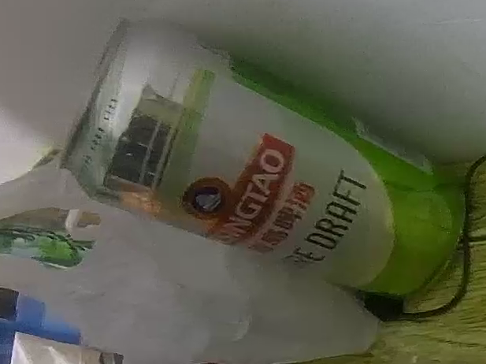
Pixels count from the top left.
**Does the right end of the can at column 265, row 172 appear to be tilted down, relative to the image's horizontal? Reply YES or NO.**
YES

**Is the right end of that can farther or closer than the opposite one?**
Farther.

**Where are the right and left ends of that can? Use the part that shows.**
column 450, row 256 and column 86, row 90

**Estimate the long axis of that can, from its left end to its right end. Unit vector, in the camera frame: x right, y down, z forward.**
[0.87, 0.38, 0.31]

